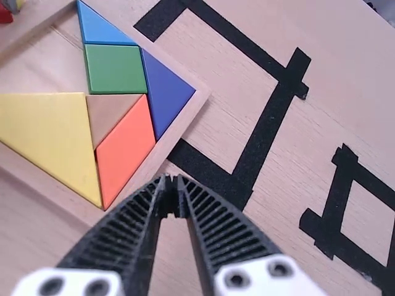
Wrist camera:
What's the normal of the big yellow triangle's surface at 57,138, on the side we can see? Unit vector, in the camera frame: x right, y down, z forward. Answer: x=0.37, y=-0.32, z=-0.87
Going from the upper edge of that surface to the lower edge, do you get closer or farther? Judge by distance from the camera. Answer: closer
